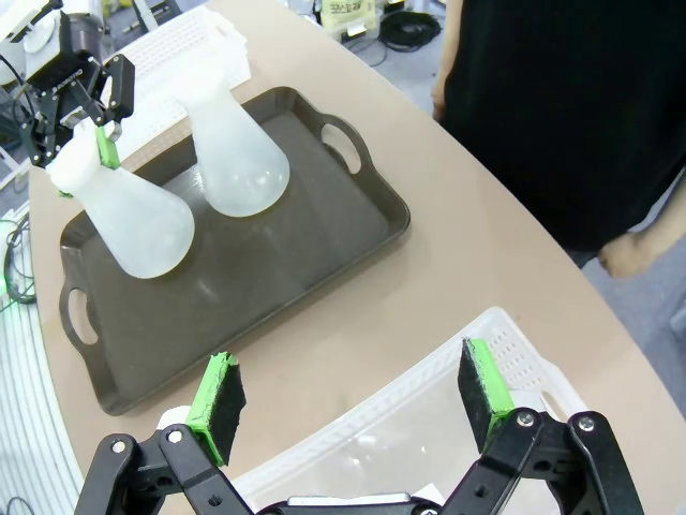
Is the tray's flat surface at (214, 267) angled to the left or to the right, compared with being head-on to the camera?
Left.
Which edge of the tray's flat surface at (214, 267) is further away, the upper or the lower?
Upper.
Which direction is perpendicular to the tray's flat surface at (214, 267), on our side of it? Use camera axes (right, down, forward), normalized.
[-0.12, -0.42, -0.90]
